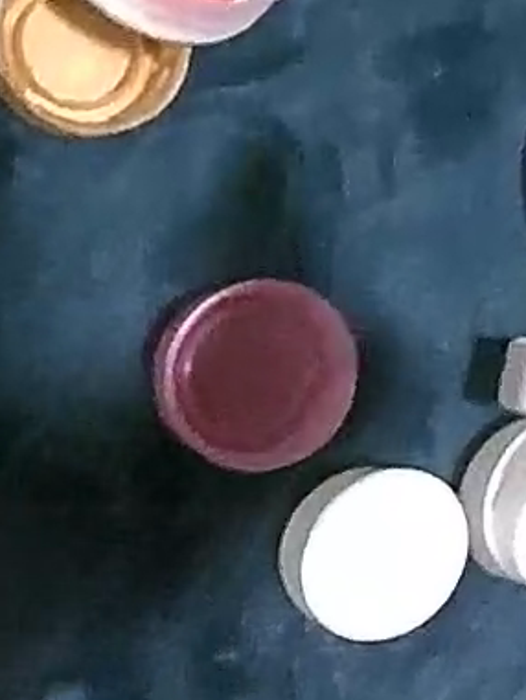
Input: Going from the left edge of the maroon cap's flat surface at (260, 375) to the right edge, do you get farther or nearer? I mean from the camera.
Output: Farther.
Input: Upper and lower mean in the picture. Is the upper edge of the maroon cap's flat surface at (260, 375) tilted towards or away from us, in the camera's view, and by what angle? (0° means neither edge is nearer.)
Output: Towards by 6 degrees.
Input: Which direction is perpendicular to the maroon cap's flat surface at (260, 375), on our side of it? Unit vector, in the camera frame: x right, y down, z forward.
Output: (0.31, 0.08, -0.95)
